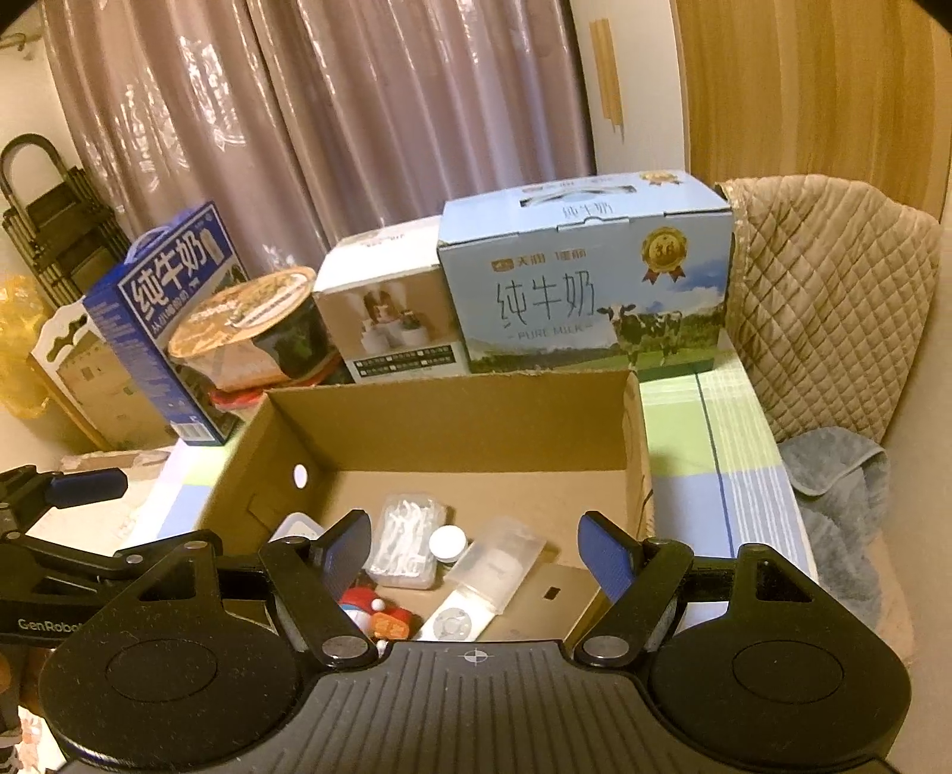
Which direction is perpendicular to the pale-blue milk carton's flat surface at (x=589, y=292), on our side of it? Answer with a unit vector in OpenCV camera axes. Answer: x=0.00, y=0.68, z=-0.73
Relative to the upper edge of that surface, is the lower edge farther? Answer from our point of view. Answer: Yes
